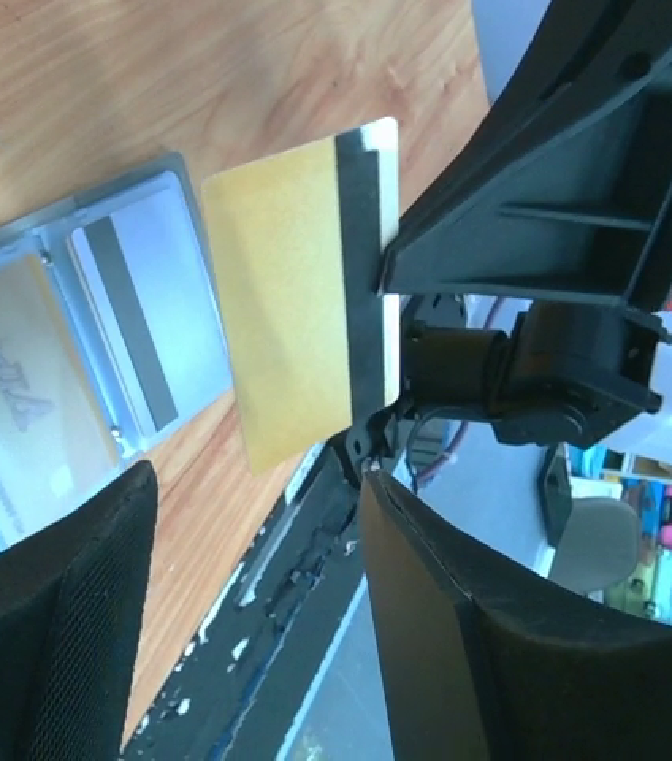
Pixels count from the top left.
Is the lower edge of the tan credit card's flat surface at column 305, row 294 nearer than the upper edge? No
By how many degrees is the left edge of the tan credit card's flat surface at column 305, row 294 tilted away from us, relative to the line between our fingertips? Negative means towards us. -30
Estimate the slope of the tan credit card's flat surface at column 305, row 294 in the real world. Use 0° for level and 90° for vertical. 30 degrees
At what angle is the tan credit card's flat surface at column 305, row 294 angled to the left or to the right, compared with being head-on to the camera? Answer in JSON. {"direction": "right", "degrees": 34}
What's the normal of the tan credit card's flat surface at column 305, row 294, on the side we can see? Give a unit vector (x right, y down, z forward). [0.56, 0.45, -0.70]
